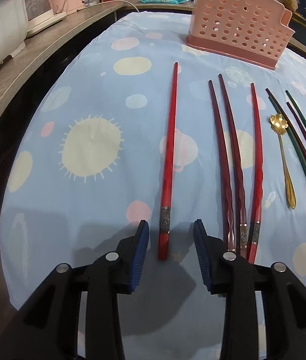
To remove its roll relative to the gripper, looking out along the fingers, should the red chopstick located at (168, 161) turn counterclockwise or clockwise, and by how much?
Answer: turn it CCW by 4 degrees
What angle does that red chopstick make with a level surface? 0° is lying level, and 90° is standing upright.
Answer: 0 degrees
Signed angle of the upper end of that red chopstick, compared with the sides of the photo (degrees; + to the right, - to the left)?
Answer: 4
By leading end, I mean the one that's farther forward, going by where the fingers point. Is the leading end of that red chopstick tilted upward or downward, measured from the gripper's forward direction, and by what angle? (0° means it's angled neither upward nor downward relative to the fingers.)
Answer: up by 53 degrees
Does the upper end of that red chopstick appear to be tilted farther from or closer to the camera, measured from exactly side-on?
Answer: farther
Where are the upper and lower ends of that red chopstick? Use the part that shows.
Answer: (176, 62) and (162, 260)
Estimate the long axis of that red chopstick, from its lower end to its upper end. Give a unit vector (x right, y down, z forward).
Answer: (0.10, -0.93, 0.35)
